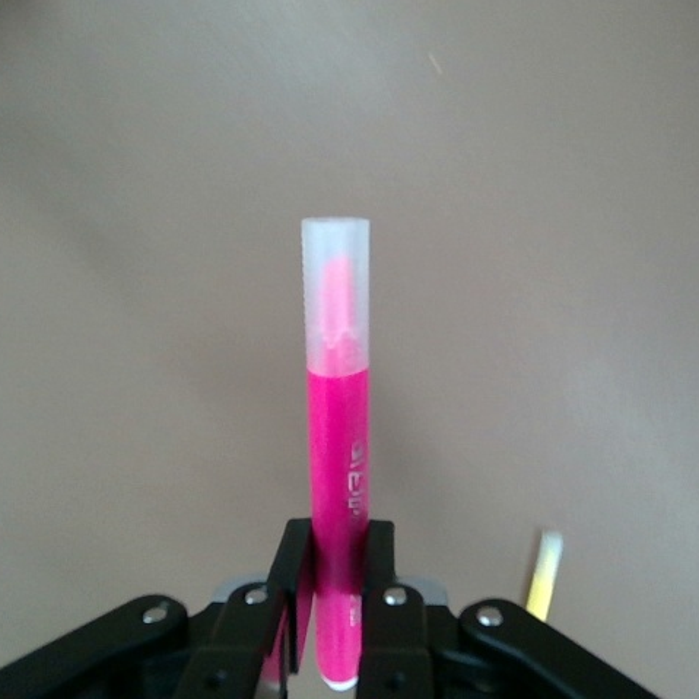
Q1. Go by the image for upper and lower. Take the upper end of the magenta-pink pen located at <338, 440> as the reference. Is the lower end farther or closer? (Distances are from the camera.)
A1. farther

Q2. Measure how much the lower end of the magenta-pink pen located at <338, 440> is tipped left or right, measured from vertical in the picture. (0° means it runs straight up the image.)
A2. 0 degrees

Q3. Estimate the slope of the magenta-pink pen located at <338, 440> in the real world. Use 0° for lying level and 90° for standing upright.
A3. 0 degrees

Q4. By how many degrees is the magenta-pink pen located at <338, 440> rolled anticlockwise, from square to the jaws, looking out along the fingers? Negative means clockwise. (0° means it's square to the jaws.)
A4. -2

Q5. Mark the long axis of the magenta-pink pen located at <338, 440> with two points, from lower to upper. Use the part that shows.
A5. <337, 689> and <338, 218>

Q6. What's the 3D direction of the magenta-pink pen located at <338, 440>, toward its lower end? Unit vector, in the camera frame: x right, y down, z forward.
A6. x=-0.01, y=0.97, z=0.25

